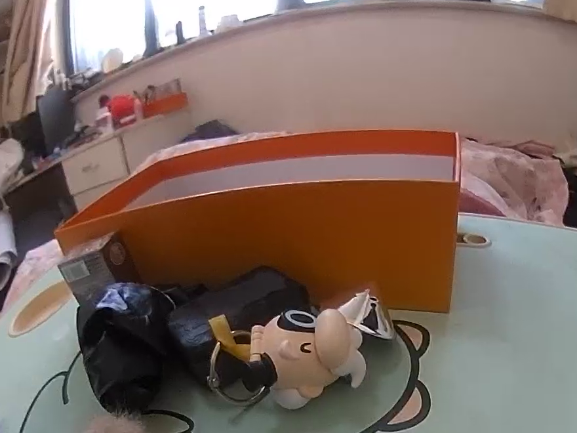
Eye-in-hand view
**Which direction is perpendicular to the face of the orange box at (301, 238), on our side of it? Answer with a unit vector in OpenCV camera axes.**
[-0.31, 0.41, -0.86]

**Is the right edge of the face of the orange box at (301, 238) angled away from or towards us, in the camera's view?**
towards

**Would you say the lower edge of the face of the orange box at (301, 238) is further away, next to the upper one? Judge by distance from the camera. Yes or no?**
yes

